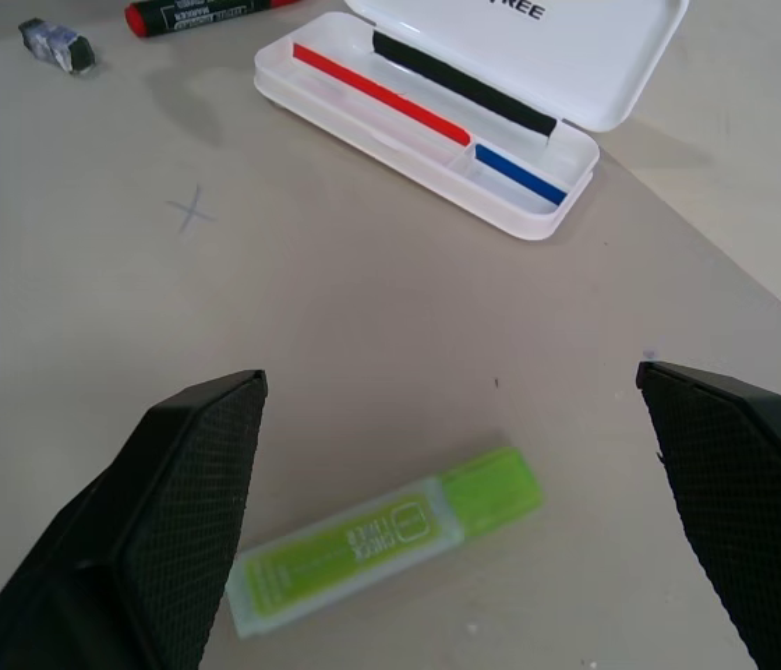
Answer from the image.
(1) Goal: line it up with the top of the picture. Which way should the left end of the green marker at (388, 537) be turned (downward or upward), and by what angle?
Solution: Turn it up by 23 degrees.
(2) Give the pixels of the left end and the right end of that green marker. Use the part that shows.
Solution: (230, 605) and (533, 474)
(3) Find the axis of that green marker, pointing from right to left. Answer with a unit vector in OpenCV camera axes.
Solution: x=-0.92, y=0.30, z=-0.24
